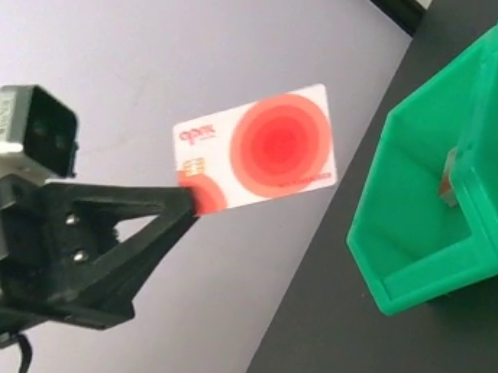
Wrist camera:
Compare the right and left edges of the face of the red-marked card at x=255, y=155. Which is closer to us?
right

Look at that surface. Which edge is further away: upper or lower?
upper

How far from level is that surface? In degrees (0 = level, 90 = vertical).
58 deg

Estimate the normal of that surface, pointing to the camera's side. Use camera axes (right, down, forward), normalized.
(-0.27, -0.26, -0.93)

